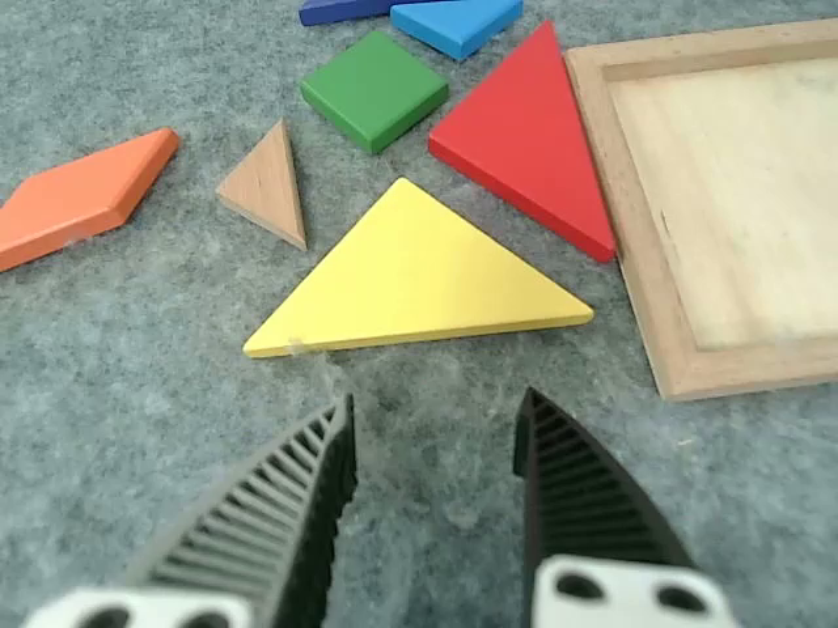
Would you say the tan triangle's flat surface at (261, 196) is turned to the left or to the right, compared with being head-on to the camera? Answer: To the left
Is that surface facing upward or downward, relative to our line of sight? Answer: Upward
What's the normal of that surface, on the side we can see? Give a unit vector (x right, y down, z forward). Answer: [-0.08, -0.34, -0.94]
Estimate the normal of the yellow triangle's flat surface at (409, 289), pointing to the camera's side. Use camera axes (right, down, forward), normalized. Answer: [-0.05, -0.42, -0.91]
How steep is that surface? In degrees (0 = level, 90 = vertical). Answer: 4°
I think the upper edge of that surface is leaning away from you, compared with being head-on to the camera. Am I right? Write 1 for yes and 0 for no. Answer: 1
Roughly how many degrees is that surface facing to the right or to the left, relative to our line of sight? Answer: To the left by 4°
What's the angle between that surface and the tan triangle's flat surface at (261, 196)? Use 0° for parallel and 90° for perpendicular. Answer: 5°
